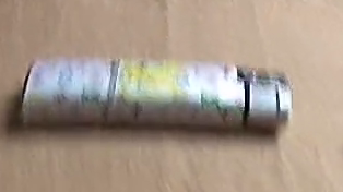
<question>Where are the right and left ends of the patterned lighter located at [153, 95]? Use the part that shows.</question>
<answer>[292, 107] and [15, 95]</answer>
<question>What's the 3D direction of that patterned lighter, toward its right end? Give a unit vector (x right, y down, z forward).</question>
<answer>(0.99, 0.09, 0.03)</answer>
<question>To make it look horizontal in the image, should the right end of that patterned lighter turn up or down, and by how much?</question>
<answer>turn it 3 degrees up</answer>
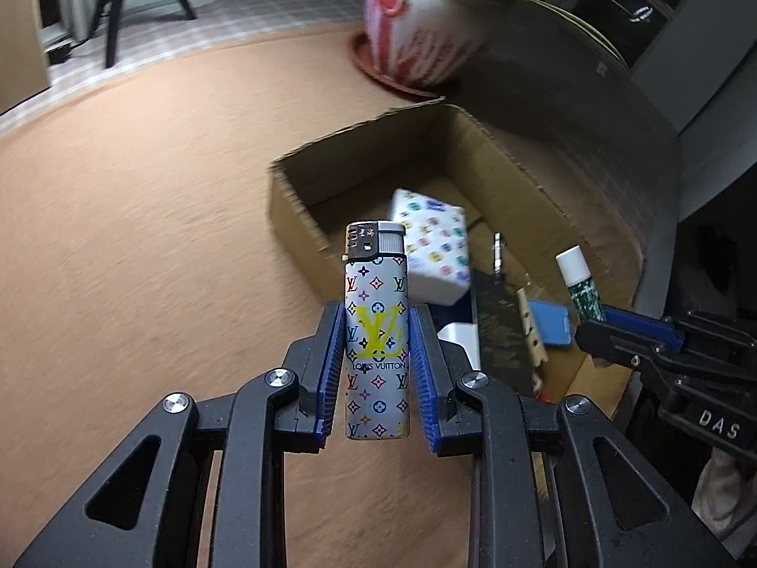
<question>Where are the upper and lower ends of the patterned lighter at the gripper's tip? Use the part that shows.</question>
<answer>[373, 221] and [381, 439]</answer>
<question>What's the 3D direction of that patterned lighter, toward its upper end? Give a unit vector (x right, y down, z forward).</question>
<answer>(-0.03, -0.97, 0.22)</answer>
